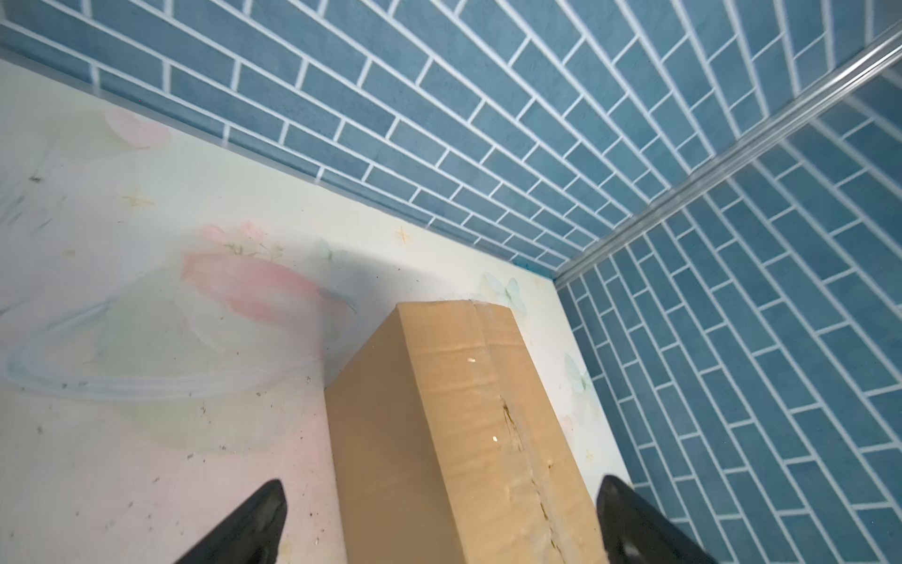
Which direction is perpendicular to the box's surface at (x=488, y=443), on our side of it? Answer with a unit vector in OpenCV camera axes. x=0.59, y=-0.53, z=-0.61
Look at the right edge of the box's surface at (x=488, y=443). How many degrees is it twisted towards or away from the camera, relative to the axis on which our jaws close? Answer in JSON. {"direction": "away", "degrees": 34}
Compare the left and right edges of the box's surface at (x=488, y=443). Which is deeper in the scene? right
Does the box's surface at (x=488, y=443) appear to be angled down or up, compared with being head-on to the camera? up
